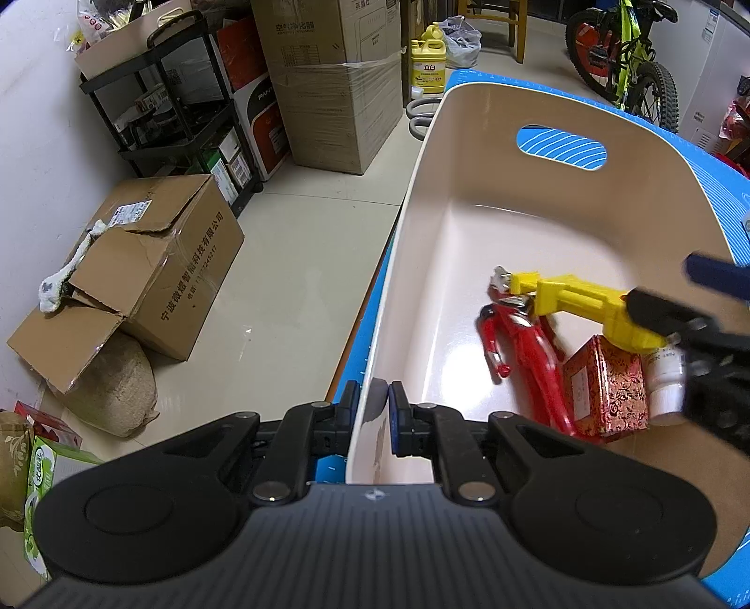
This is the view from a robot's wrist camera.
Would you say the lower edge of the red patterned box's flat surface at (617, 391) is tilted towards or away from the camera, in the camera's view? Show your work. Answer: Normal (right, down, forward): x=-0.11, y=-0.46, z=-0.88
Result: Towards the camera
